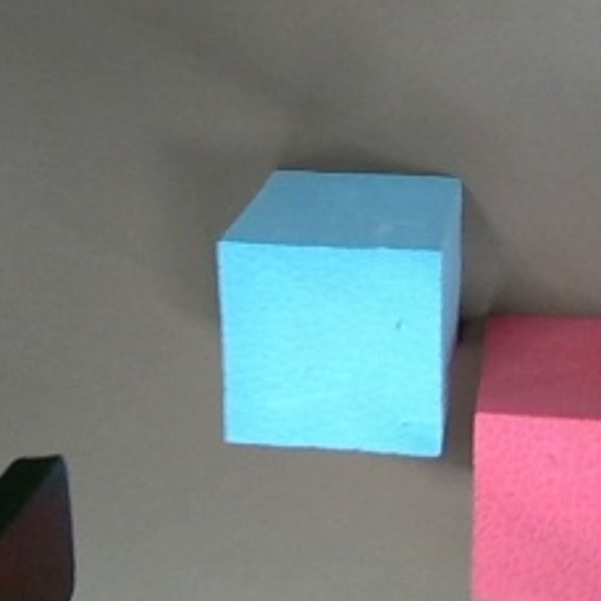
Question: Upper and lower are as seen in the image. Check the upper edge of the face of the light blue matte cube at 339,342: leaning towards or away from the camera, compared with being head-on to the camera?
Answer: towards

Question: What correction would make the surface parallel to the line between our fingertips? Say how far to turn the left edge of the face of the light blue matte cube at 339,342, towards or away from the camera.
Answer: turn it 4° towards the camera

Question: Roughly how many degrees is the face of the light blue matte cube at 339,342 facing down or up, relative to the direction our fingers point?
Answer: 3° down

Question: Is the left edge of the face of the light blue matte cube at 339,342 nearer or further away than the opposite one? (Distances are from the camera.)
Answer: further away

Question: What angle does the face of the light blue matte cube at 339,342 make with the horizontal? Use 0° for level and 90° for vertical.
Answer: 5°

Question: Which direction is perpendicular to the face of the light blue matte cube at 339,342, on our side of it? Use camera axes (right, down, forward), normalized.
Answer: (-0.19, 0.35, -0.92)

